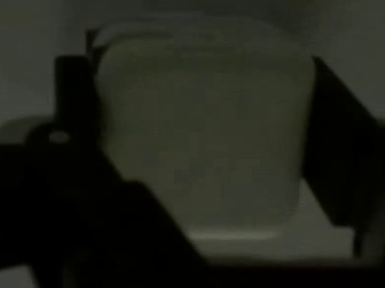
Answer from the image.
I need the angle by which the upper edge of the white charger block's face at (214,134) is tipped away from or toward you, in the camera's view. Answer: toward me by 24 degrees
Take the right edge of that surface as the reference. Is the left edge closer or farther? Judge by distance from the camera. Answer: closer
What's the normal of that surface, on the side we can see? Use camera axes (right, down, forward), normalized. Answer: x=0.18, y=0.41, z=-0.89
